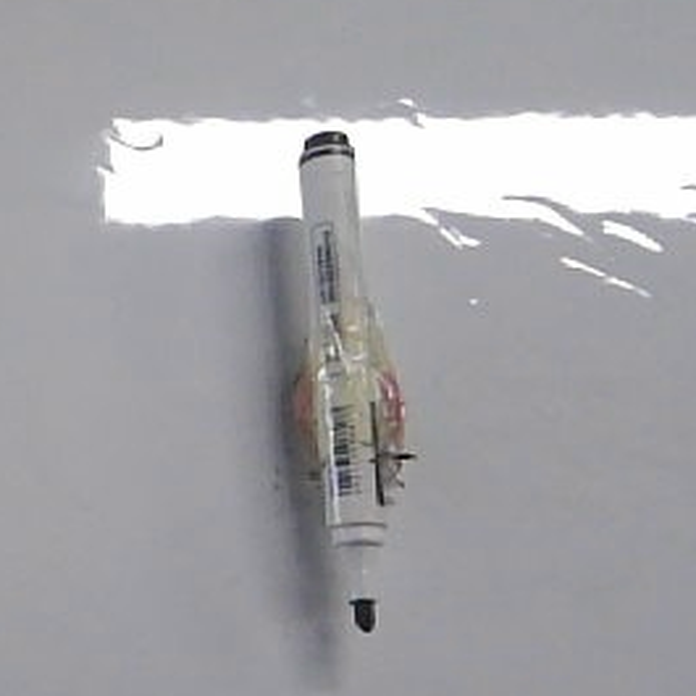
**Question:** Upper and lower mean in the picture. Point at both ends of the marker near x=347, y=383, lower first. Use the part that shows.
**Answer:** x=372, y=631 and x=323, y=132

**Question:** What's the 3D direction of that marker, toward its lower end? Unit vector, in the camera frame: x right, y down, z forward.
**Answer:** x=0.10, y=0.93, z=-0.36

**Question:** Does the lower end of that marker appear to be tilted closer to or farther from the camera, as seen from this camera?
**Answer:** Closer.

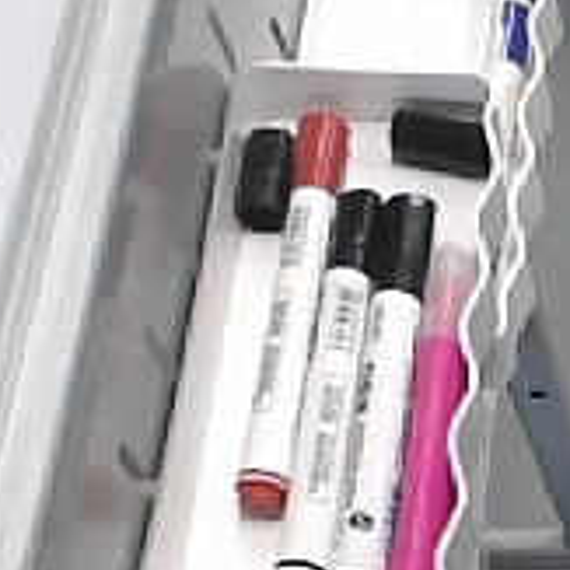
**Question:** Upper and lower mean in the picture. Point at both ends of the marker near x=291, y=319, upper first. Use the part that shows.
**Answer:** x=327, y=111 and x=257, y=518

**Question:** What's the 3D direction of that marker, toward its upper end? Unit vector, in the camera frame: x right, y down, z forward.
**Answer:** x=0.16, y=-0.78, z=0.60

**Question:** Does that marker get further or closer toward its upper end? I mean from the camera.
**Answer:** Further.

